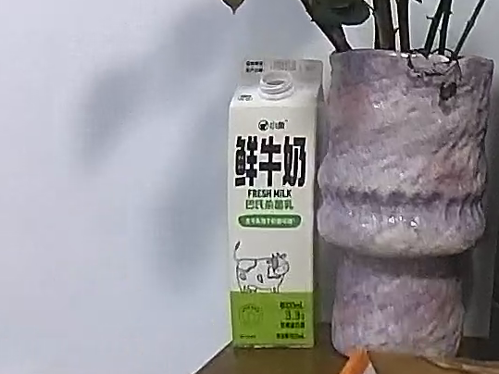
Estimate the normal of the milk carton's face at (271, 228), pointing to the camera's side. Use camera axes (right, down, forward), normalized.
x=-0.20, y=0.14, z=-0.97

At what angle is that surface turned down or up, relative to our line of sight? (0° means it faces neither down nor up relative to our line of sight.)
down by 12 degrees

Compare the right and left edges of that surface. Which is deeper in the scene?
left

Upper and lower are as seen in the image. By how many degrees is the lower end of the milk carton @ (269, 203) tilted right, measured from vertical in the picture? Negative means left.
0

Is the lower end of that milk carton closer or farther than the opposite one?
farther

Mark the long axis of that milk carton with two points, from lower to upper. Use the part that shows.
(274, 348) and (273, 59)

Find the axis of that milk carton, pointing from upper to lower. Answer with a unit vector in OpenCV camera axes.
x=0.02, y=0.99, z=0.13

